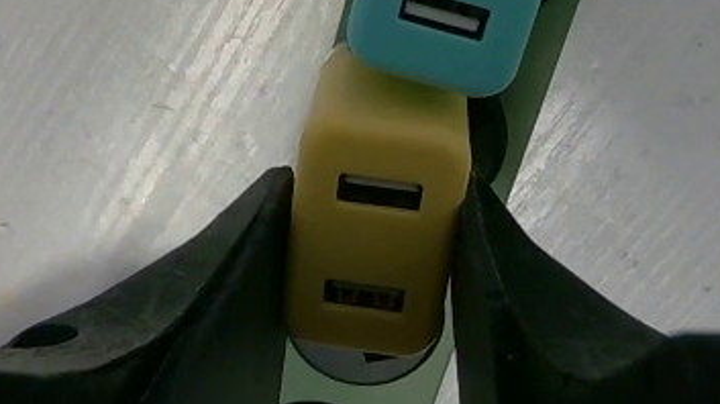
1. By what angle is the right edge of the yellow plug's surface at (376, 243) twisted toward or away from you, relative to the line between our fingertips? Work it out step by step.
Normal (right, down, forward): [-0.07, 0.44, -0.89]
Line between the fingertips: [1.00, 0.01, -0.06]
Result: toward by 1 degree
